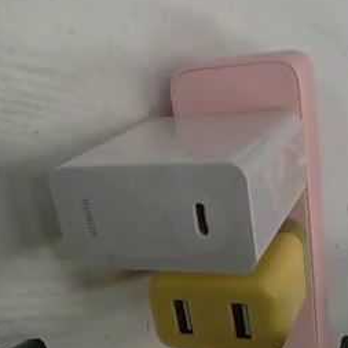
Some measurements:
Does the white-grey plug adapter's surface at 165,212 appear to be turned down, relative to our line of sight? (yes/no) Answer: Yes.
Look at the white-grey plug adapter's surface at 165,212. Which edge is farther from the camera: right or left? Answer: Left.
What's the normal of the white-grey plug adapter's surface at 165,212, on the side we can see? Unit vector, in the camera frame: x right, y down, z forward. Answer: x=-0.39, y=0.29, z=-0.87
